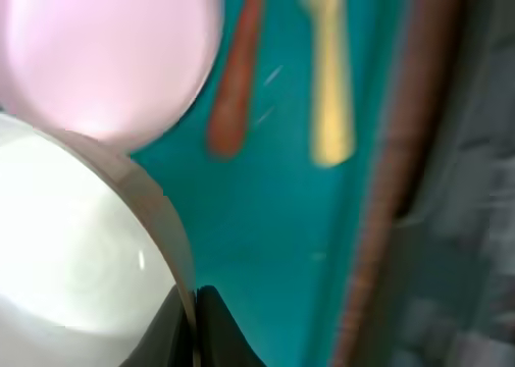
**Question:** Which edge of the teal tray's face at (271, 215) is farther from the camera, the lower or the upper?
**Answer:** lower

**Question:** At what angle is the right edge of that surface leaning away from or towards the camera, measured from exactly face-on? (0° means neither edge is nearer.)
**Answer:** 3 degrees away

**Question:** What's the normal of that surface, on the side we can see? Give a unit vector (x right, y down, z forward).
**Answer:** (0.02, 0.10, -0.99)

